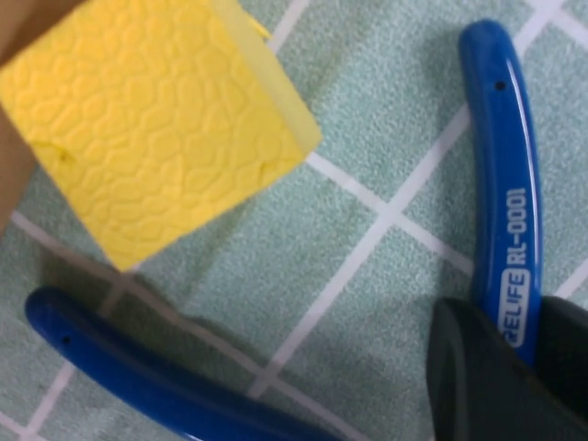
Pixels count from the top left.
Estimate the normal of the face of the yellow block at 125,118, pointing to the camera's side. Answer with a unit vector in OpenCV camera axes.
x=-0.11, y=0.24, z=-0.96

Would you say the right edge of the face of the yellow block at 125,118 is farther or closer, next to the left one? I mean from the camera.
Closer

